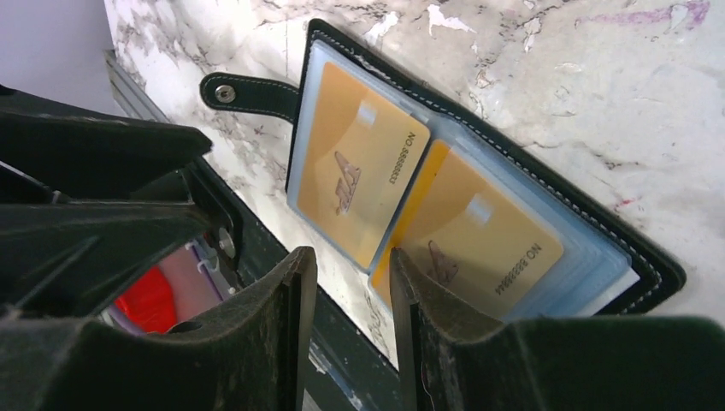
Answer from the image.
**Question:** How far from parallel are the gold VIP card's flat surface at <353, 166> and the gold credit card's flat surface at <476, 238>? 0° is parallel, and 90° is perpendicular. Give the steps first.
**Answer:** Normal (right, down, forward): x=-0.66, y=0.38, z=-0.65
Other normal: x=-0.75, y=0.24, z=-0.62
Result: 10°

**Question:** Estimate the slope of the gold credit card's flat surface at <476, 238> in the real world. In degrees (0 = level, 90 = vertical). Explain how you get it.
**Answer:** Normal (right, down, forward): x=-0.75, y=0.24, z=-0.62
Up: x=-0.73, y=0.29, z=-0.61
Result: 3°

